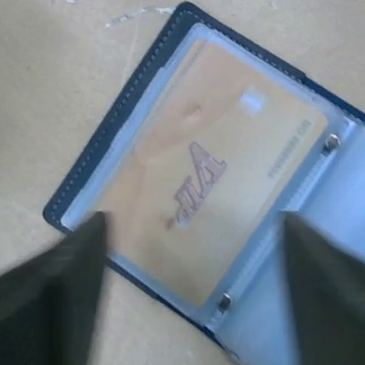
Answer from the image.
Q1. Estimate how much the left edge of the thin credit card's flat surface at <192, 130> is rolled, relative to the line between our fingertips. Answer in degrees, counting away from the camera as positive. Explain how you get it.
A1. Normal (right, down, forward): [-0.22, -0.15, -0.96]
Line between the fingertips: [1.00, 0.00, -0.04]
Result: 11

